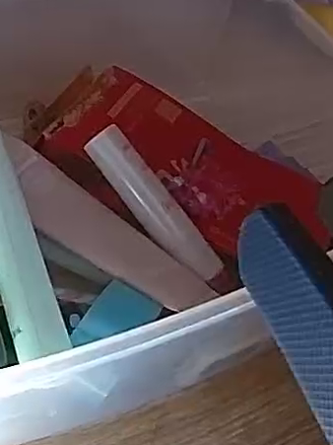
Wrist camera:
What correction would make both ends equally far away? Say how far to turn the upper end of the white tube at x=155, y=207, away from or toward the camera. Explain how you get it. Ends: upper x=95, y=134; lower x=214, y=279
Axis, lower to upper (right, down, forward): (-0.64, -0.77, -0.07)
Result: turn it away from the camera by 2 deg
